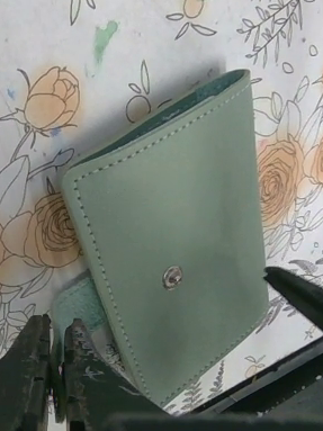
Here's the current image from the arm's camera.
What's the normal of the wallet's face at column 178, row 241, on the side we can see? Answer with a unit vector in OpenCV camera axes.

x=0.66, y=0.24, z=-0.71

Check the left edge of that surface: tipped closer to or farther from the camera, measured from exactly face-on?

Closer

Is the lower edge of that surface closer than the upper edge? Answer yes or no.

No

